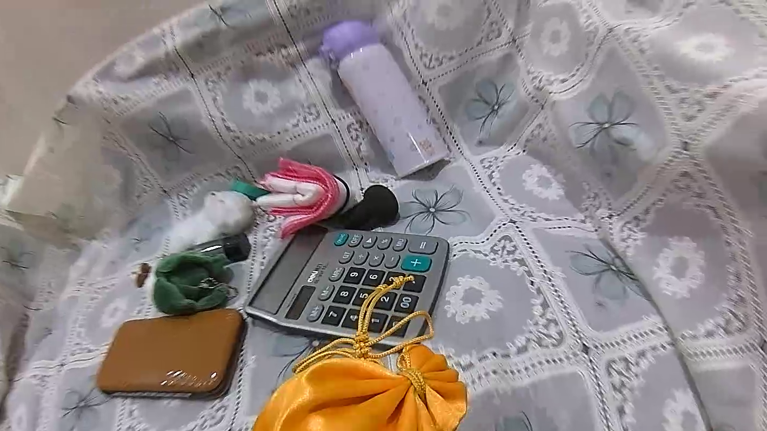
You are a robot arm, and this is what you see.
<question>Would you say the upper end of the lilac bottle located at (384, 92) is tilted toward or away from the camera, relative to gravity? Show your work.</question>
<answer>Ends: upper (339, 21); lower (424, 167)
Axis, lower to upper (right, down, forward): x=-0.44, y=-0.90, z=-0.07
Up: x=-0.20, y=-0.75, z=-0.62
Result: Away.</answer>
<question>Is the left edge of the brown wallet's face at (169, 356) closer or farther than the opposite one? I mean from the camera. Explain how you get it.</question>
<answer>Normal (right, down, forward): x=-0.19, y=-0.77, z=-0.61
Result: Farther.</answer>
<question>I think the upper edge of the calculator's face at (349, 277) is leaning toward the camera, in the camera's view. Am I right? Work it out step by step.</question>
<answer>Normal (right, down, forward): x=-0.16, y=-0.79, z=-0.59
Result: No.</answer>
